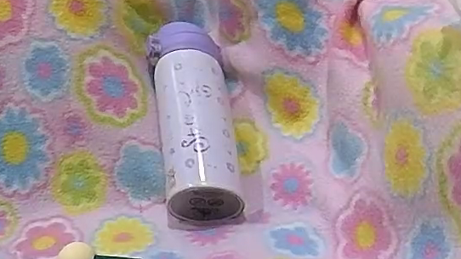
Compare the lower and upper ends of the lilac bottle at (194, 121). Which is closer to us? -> The lower end.
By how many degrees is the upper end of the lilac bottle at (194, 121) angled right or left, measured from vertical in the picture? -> Left by 7°.
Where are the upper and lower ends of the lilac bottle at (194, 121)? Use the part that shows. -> (179, 22) and (204, 222)
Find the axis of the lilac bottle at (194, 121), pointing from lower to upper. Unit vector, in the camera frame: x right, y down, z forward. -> x=-0.08, y=-0.82, z=0.57
